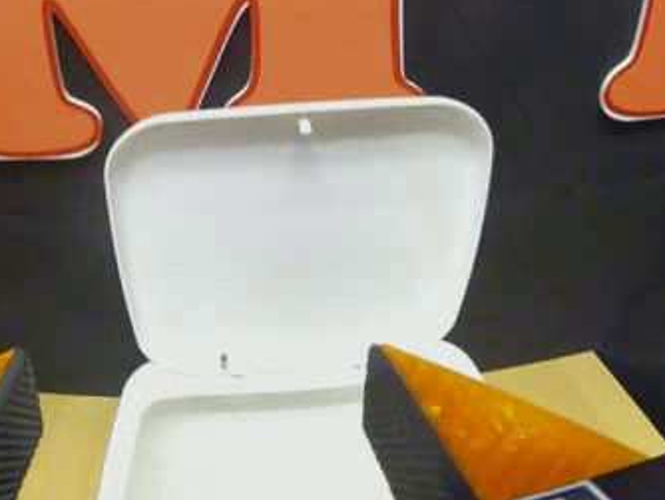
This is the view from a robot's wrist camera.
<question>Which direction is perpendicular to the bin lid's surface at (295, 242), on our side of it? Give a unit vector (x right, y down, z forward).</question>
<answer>[0.12, 0.54, -0.83]</answer>
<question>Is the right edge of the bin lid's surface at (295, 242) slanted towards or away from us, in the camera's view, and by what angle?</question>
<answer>5° away from us.</answer>
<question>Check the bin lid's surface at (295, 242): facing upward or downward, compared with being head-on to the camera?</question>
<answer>Downward.</answer>
